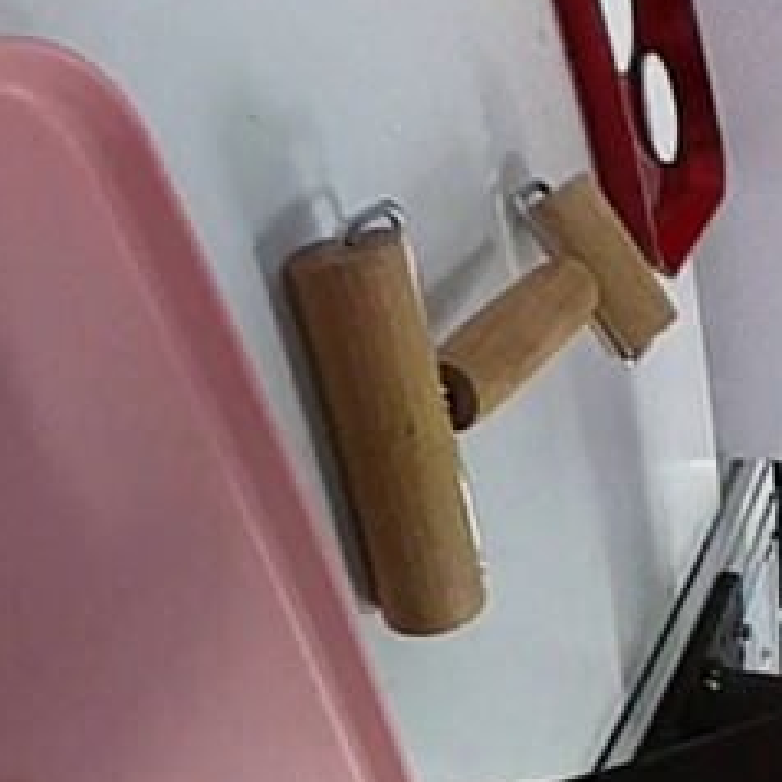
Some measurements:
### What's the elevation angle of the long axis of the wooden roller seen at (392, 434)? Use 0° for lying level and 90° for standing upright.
1°

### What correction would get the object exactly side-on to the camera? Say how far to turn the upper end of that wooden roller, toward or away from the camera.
turn it away from the camera by 23°

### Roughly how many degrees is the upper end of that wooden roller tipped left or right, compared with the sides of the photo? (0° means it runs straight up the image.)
left by 16°

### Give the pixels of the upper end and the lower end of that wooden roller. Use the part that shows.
(333, 238) and (445, 631)

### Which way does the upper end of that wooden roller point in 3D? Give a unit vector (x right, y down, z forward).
x=-0.26, y=-0.90, z=-0.35

